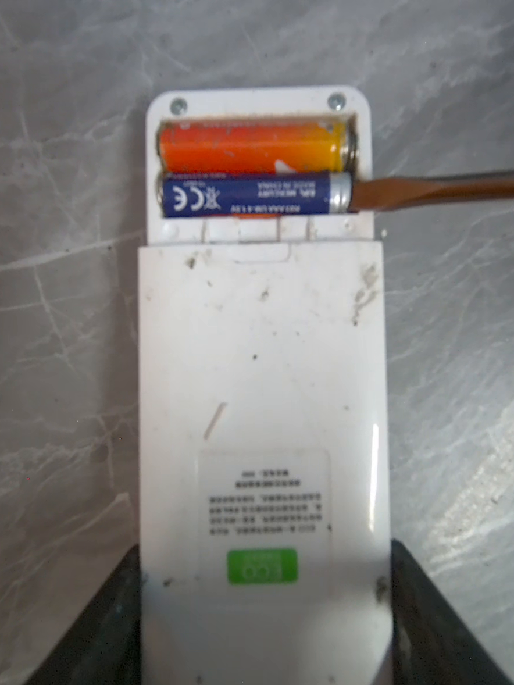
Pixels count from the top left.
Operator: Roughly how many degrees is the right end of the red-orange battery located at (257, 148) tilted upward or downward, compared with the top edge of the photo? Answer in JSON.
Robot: {"direction": "none", "degrees": 0}
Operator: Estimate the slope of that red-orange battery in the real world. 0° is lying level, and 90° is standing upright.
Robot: 2°.
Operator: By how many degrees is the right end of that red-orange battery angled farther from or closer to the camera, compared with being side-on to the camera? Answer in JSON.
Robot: {"direction": "closer", "degrees": 3}
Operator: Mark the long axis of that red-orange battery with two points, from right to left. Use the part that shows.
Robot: (354, 149) and (158, 147)
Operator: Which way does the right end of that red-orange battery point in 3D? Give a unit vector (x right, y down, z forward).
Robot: [1.00, 0.02, -0.06]
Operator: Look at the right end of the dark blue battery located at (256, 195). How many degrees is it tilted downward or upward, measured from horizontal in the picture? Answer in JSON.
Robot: {"direction": "up", "degrees": 1}
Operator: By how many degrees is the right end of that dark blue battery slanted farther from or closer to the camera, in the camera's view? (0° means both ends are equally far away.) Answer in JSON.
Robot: {"direction": "closer", "degrees": 4}
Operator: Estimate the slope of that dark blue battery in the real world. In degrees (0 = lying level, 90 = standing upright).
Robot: 1°.
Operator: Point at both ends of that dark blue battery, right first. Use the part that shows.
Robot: (350, 194) and (161, 197)
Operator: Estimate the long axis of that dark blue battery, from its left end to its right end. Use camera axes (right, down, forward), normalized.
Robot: [1.00, -0.01, -0.07]
